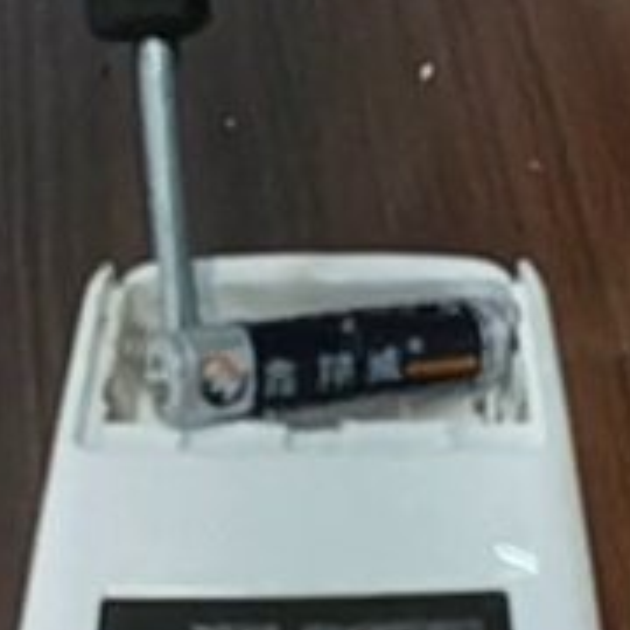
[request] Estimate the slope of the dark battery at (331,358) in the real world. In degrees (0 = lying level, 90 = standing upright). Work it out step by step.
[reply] Ends: left (148,381); right (515,333)
Axis, right to left (right, down, forward): x=-0.98, y=0.12, z=-0.16
Up: x=-0.56, y=-0.38, z=-0.74
Result: 39 degrees.
